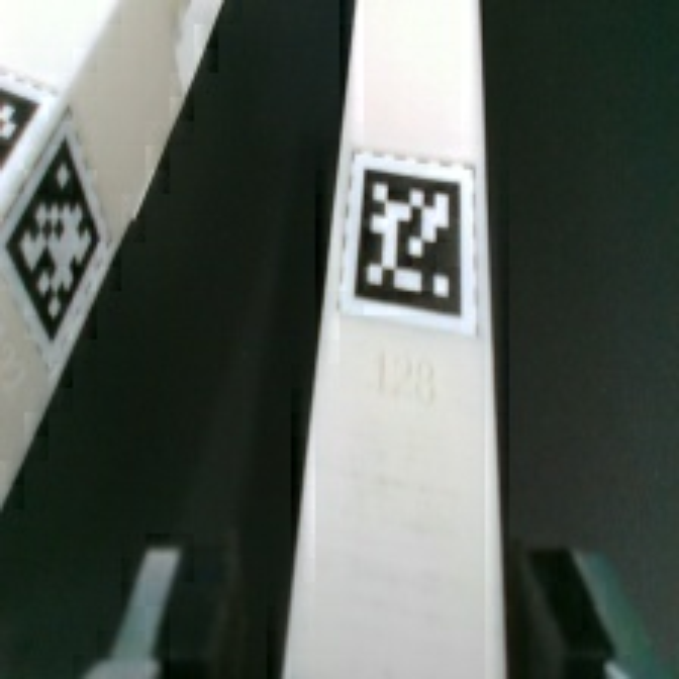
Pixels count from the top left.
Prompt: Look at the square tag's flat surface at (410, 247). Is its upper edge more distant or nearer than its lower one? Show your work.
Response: Normal (right, down, forward): [0.00, -0.60, -0.80]
Result: More distant

